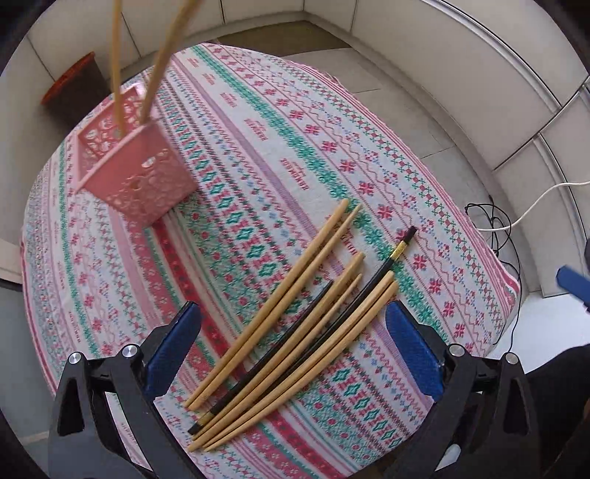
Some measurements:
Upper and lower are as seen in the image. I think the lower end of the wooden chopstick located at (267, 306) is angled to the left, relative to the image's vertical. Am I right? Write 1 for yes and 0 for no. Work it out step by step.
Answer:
Ends: lower (185, 407); upper (348, 200)
Result: 1
